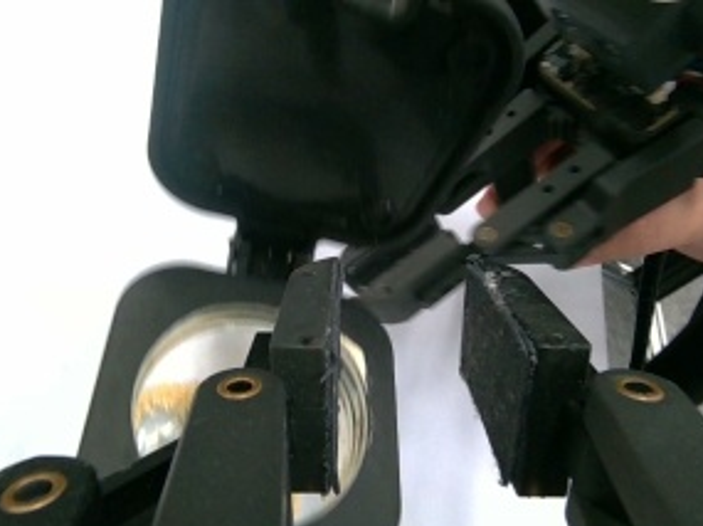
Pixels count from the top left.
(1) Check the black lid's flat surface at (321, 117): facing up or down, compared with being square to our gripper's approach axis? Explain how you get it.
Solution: Normal (right, down, forward): (0.00, 0.74, -0.67)
Fingers: (0.00, -0.24, 0.97)
Result: Down.
